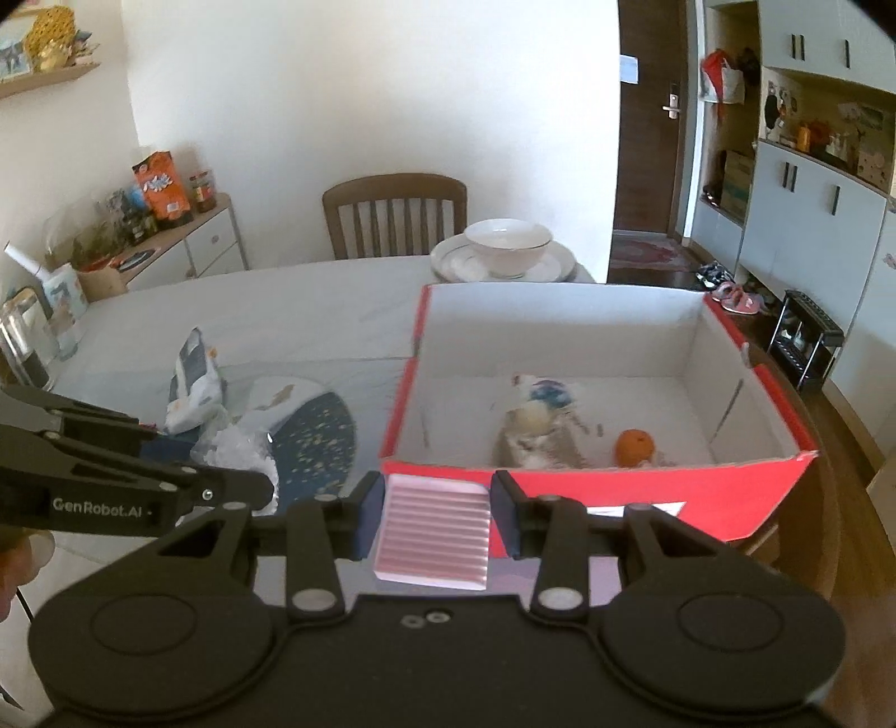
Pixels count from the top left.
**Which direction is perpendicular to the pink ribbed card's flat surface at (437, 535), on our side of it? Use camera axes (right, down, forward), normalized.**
(0.01, -0.61, -0.79)

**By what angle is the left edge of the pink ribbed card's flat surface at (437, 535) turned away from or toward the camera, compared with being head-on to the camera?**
1 degree away from the camera

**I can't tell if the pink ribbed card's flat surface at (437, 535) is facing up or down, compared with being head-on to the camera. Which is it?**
up

